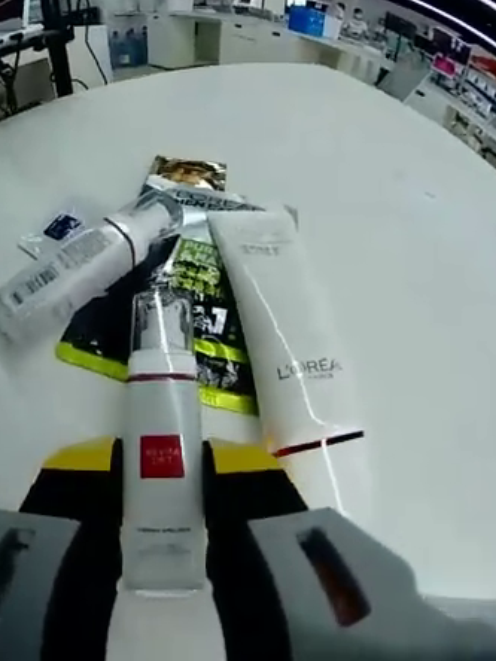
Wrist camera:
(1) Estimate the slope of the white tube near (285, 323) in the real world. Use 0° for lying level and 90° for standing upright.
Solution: 7 degrees
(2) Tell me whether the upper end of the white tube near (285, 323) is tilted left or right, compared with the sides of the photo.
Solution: left
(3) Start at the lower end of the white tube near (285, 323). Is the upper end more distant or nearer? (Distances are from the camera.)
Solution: more distant
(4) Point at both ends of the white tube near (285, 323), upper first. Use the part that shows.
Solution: (243, 200) and (315, 449)
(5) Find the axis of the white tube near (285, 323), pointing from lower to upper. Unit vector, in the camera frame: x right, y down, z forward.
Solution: (-0.17, -0.80, 0.57)
